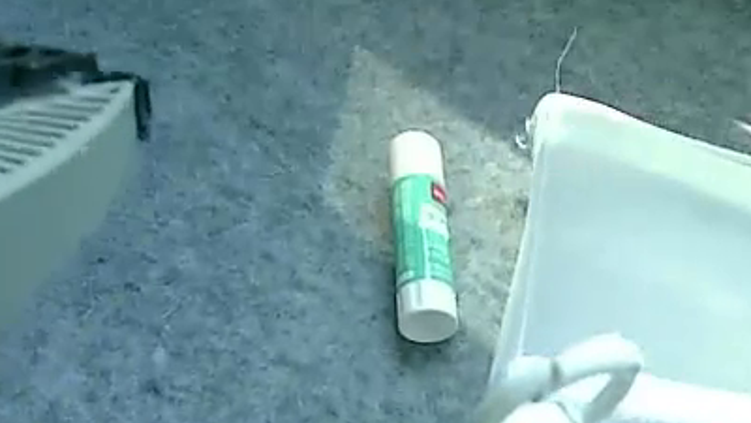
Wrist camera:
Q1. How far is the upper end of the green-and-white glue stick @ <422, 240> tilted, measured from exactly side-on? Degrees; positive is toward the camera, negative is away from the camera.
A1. -40

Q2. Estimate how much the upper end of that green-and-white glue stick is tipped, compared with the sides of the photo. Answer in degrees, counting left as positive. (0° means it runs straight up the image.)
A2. 3

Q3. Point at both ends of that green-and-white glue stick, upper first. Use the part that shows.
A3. <415, 130> and <428, 343>

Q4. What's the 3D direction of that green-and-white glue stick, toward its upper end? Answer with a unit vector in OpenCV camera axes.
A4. [0.00, -0.75, 0.66]

